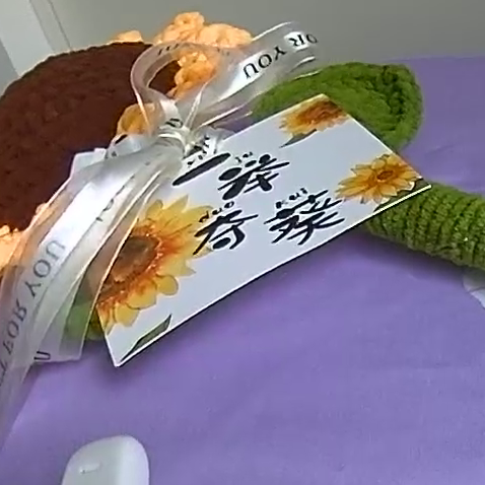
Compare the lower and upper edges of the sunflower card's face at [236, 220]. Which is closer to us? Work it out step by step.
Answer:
Normal (right, down, forward): x=-0.35, y=-0.70, z=-0.63
Result: lower
